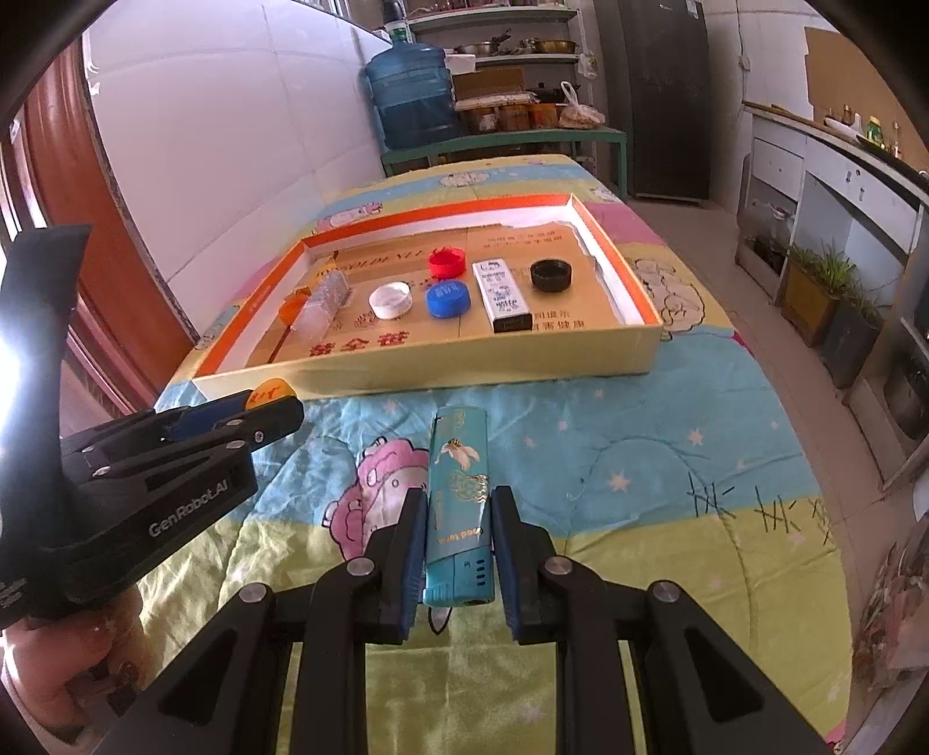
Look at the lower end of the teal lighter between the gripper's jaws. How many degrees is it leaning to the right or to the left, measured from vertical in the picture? 0°.
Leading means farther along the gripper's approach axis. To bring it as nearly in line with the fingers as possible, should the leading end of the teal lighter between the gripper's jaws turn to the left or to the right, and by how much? 0°.
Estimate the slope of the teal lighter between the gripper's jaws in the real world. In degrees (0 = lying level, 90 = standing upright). 1°.
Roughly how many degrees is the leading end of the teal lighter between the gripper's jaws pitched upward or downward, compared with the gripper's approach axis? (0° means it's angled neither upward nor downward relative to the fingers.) 34° up.
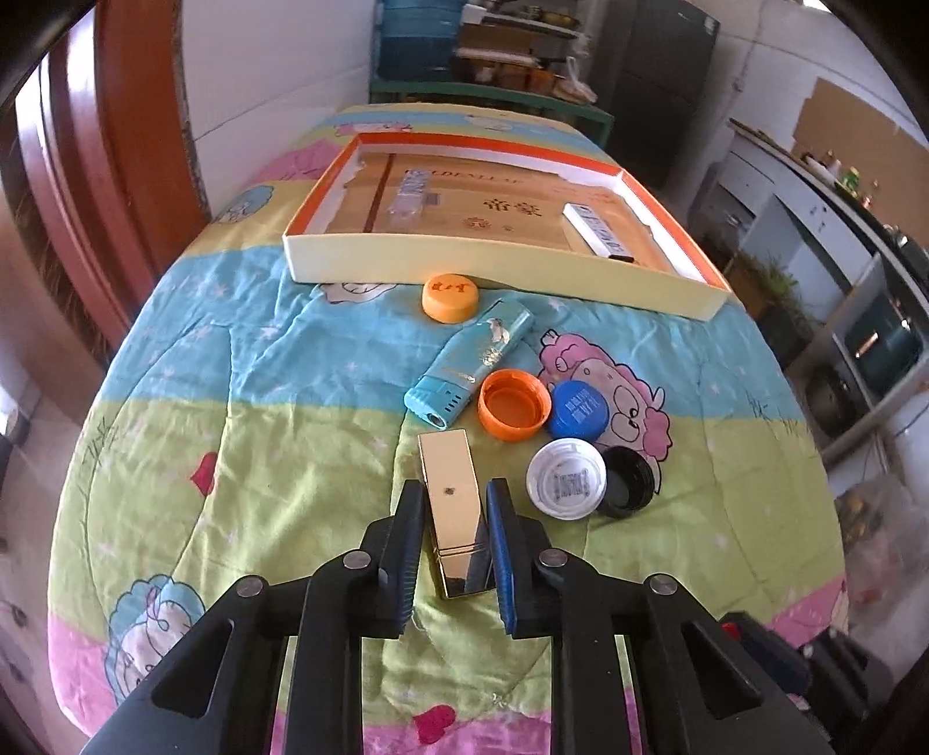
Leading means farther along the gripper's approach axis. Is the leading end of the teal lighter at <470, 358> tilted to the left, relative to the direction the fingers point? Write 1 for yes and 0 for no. 0
